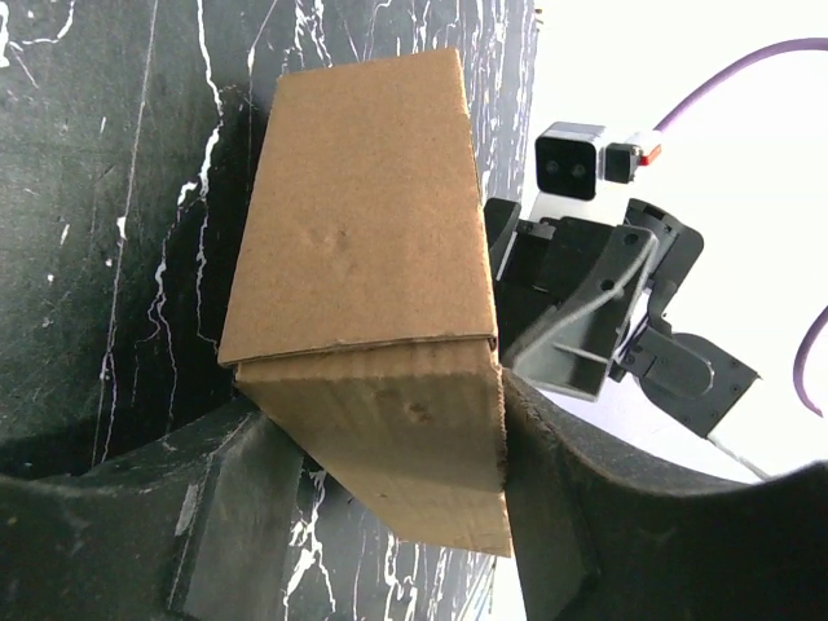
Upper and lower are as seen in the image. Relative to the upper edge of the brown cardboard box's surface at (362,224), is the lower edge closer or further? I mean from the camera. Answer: closer
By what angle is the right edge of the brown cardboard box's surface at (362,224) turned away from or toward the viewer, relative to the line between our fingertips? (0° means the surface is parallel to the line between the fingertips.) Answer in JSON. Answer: {"direction": "toward", "degrees": 7}
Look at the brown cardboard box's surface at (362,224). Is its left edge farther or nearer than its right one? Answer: farther
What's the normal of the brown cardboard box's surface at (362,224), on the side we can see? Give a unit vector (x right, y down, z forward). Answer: [-0.11, -0.54, -0.84]
